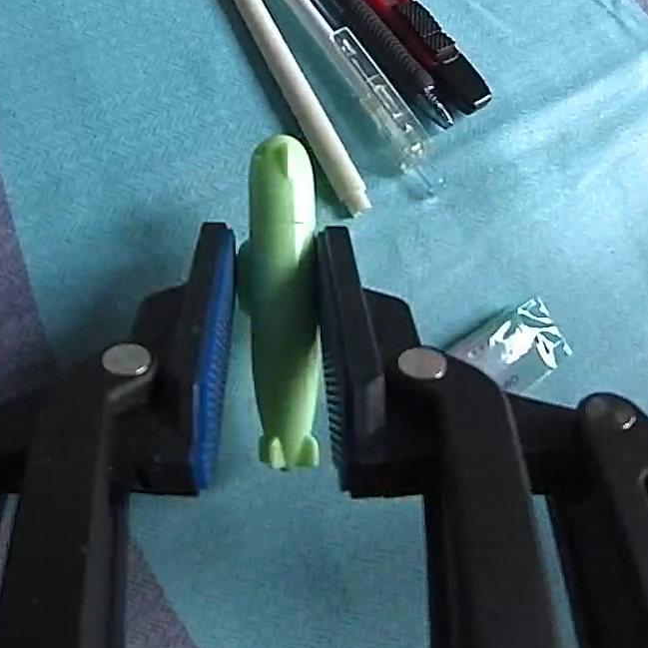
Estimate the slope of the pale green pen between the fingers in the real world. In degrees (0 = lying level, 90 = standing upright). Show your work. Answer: Ends: upper (274, 135); lower (289, 468)
Axis, lower to upper (right, down, forward): x=-0.05, y=-1.00, z=-0.04
Up: x=0.25, y=-0.22, z=-0.94
Result: 14°
